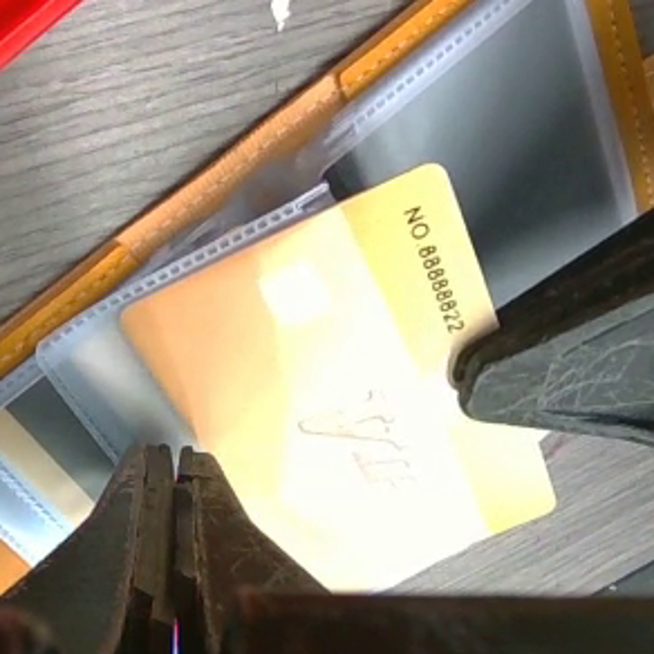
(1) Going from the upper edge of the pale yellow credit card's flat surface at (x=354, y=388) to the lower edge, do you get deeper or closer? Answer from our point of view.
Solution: Deeper.
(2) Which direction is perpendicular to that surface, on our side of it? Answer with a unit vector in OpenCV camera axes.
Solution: [0.24, 0.51, -0.83]
